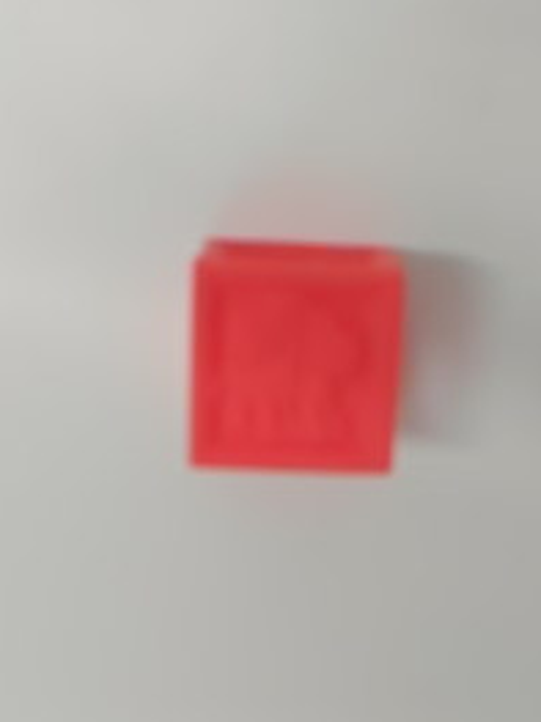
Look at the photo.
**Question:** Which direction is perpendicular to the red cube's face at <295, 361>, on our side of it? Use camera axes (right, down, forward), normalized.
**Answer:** (0.03, 0.16, -0.99)

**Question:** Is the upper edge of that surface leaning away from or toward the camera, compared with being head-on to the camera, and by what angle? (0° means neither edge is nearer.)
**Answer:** 9 degrees toward.

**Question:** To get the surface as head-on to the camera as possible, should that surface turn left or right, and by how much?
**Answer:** Turn it 3 degrees left.

